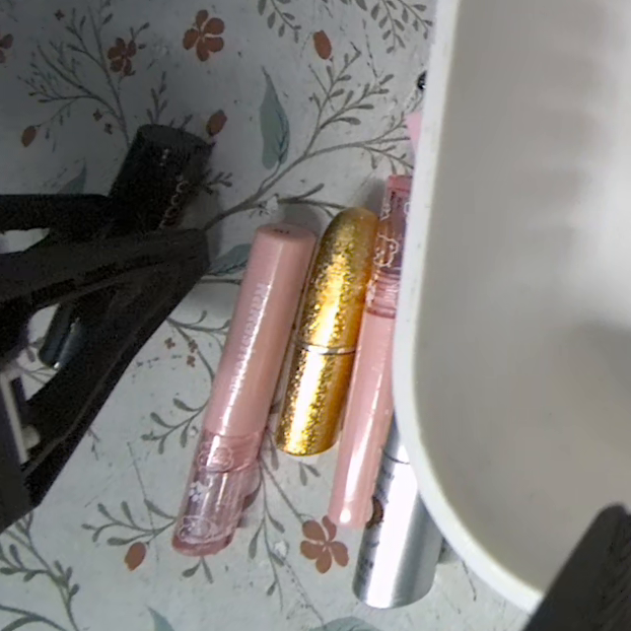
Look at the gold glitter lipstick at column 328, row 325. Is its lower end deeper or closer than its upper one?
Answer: deeper
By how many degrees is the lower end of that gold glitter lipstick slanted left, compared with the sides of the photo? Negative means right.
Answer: 13
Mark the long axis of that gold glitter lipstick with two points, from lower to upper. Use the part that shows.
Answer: column 298, row 454 and column 355, row 206
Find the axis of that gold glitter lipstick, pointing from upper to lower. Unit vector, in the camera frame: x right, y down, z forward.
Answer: x=-0.14, y=0.92, z=0.37
